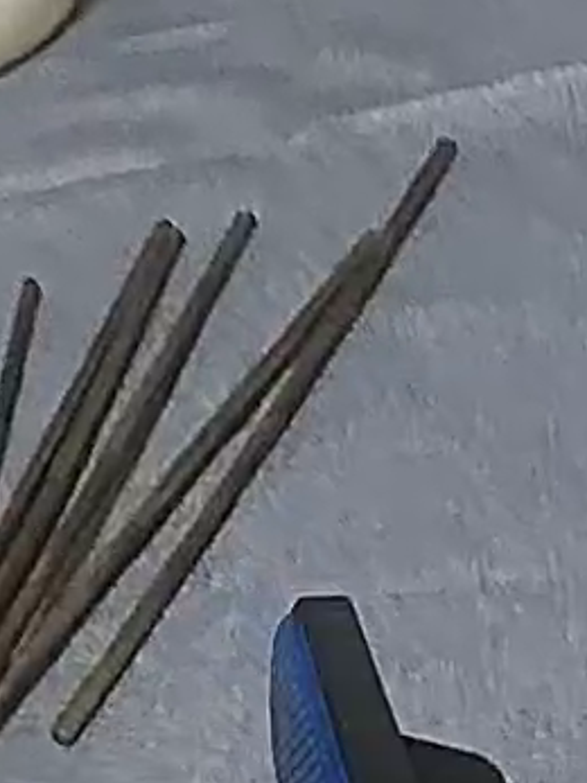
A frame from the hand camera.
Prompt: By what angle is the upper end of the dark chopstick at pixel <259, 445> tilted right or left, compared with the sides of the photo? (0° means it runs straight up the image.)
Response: 33 deg right

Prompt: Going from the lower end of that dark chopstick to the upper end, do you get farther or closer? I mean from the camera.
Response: farther

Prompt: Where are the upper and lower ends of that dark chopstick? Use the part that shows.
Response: <450, 141> and <59, 743>

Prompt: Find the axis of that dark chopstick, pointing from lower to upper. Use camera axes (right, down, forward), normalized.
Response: [0.41, -0.64, 0.65]

